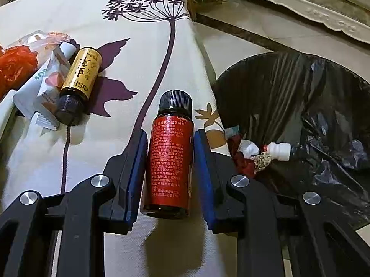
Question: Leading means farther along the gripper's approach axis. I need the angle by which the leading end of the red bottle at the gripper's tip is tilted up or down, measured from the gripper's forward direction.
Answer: Up by 33°

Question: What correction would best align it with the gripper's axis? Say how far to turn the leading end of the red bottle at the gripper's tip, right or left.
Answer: Turn it left by 6°

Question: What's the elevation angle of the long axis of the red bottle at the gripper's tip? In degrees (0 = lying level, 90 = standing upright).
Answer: 4°

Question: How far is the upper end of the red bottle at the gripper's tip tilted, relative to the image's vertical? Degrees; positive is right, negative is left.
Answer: 6

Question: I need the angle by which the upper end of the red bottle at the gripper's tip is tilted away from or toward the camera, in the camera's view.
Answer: Away by 25°

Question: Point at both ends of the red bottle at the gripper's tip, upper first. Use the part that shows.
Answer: (177, 89) and (163, 218)

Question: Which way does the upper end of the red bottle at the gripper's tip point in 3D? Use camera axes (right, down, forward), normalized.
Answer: (0.06, -0.88, 0.46)

